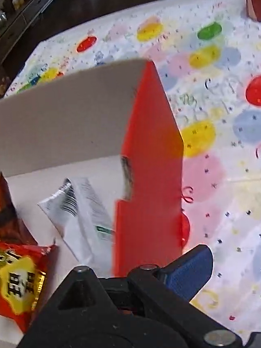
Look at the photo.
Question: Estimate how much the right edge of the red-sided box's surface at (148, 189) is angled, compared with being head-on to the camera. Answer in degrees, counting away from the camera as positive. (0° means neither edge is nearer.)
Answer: 68

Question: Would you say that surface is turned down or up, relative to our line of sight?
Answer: Up.

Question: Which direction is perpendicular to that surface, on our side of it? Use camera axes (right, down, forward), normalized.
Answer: x=0.90, y=-0.12, z=-0.42

